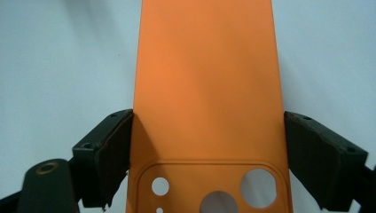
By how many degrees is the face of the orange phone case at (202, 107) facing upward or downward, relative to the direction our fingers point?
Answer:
Up by 33°.
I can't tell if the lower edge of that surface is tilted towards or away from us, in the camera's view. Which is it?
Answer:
Towards.
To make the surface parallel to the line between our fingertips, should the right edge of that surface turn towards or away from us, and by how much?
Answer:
0°.
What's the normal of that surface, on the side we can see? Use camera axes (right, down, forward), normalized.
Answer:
[0.00, -0.26, -0.97]
